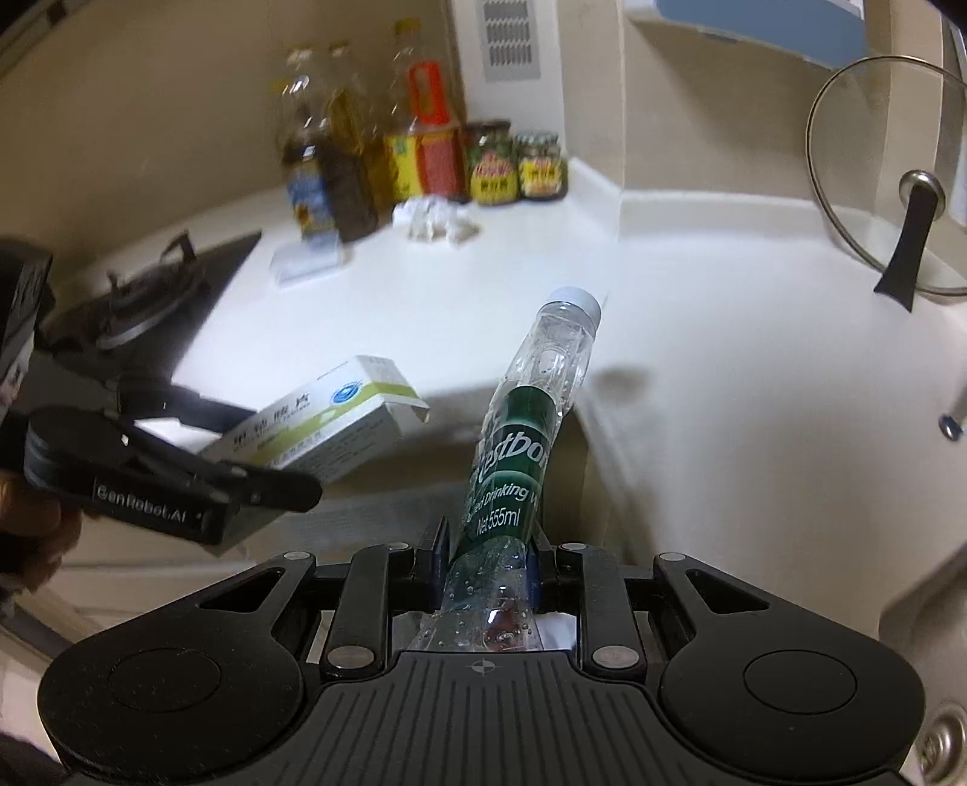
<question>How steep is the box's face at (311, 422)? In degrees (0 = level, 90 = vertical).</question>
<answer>14°.</answer>
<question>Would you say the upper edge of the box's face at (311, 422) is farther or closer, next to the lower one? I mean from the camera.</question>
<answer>Farther.</answer>
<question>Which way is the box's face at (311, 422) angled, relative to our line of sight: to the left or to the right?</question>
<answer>To the left.</answer>
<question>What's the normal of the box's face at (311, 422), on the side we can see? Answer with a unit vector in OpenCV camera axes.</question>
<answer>(-0.29, -0.62, -0.73)</answer>
